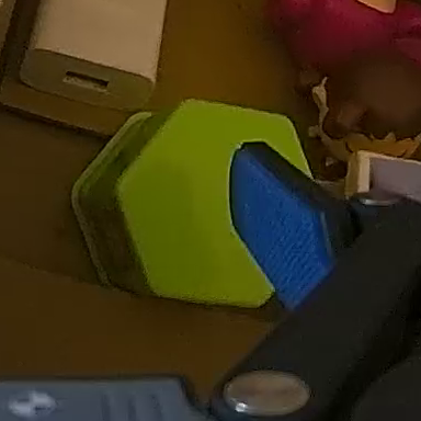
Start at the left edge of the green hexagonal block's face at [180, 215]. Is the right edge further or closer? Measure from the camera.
Further.
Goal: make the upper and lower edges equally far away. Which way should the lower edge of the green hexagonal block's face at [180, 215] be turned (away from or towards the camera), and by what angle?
Turn it towards the camera by 4°.
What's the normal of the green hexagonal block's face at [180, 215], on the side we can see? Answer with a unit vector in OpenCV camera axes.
(0.23, 0.07, -0.97)
